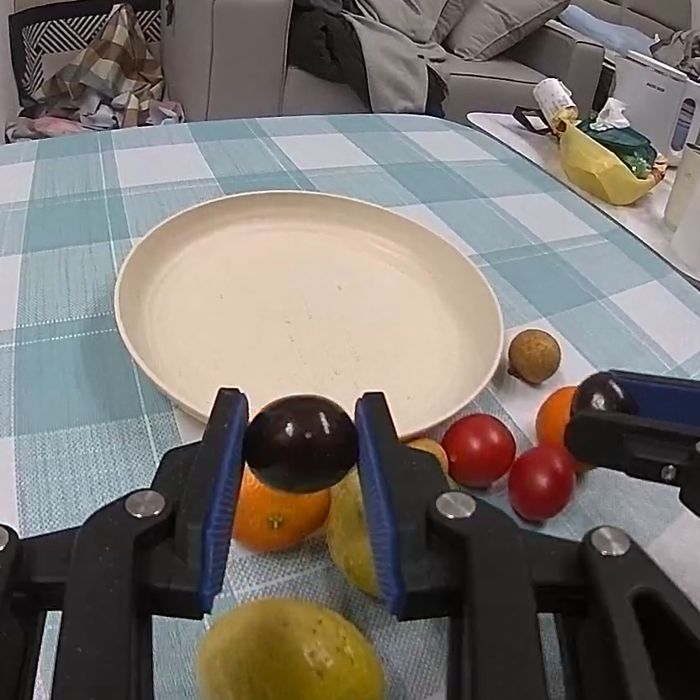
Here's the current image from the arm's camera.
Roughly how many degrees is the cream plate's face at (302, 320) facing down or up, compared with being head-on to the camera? up by 47 degrees
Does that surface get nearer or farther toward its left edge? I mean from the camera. nearer
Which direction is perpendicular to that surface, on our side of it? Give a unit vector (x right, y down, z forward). (0.18, -0.69, -0.70)
